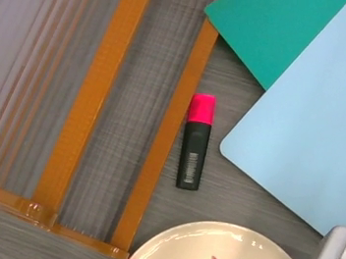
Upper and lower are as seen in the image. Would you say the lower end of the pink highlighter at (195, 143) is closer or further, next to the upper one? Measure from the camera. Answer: Closer.
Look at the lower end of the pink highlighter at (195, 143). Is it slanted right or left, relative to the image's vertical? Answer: Left.
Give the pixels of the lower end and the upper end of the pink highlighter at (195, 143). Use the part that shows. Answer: (186, 190) and (205, 93)
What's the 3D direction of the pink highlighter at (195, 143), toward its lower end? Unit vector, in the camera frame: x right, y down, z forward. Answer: x=-0.17, y=0.92, z=-0.35
